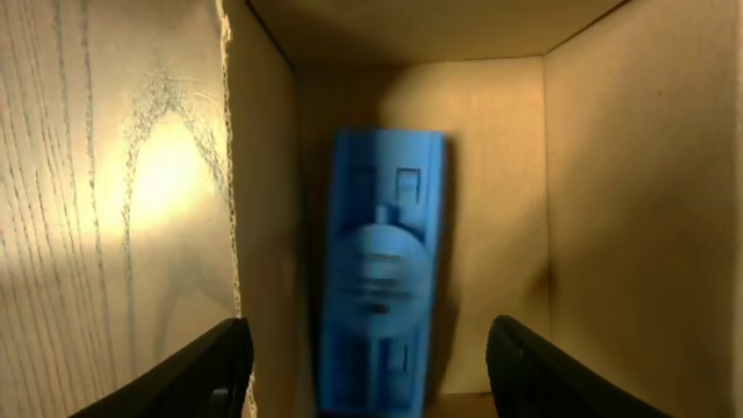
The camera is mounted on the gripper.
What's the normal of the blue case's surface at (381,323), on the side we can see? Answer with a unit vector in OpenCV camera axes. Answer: [0.01, 0.10, -0.99]
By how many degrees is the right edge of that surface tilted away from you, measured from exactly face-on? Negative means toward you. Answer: 2
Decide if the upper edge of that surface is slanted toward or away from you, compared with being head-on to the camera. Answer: toward
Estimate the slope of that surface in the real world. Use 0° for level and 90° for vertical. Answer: 0°
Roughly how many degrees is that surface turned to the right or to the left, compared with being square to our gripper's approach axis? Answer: right by 1°
